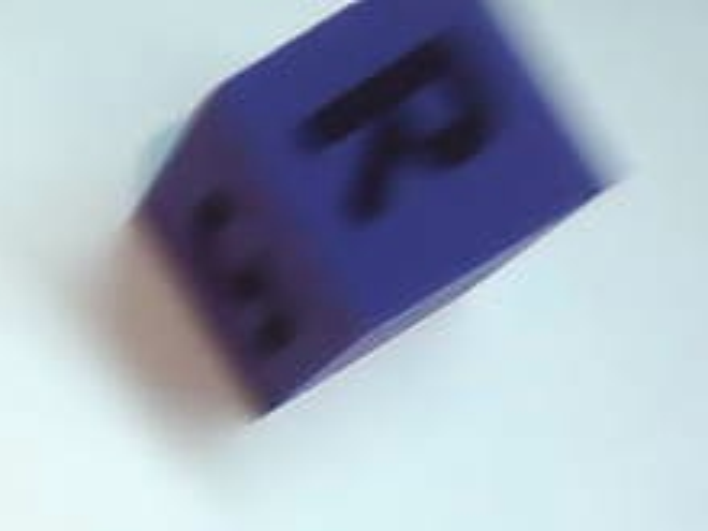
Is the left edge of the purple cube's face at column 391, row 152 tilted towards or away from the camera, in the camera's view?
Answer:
Towards.
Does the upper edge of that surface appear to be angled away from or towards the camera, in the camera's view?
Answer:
Away.
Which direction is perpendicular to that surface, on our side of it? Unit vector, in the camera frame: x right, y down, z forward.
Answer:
[0.34, -0.30, -0.89]
